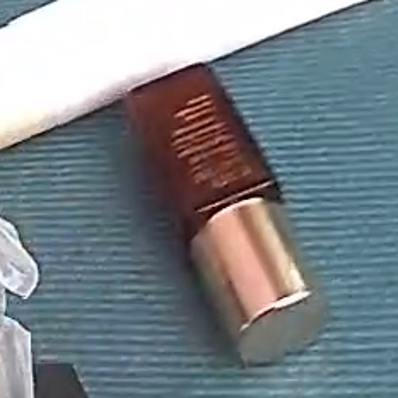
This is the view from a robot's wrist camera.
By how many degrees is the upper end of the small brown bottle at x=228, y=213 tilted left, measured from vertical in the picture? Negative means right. 23
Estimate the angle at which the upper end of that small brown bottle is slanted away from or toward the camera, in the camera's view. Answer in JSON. {"direction": "away", "degrees": 31}
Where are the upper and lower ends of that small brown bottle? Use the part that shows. x=165, y=74 and x=286, y=354
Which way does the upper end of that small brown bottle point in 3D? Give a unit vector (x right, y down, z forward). [-0.34, -0.78, 0.53]
